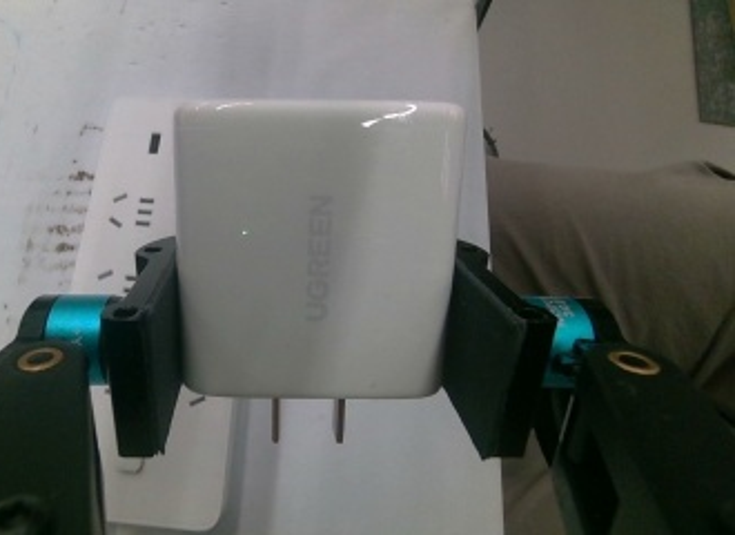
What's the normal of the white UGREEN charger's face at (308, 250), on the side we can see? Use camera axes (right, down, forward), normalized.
(0.19, 0.22, -0.96)
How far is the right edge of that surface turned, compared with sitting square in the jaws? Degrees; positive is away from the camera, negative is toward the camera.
-1
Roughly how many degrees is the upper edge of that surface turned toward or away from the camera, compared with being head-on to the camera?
toward the camera by 11°
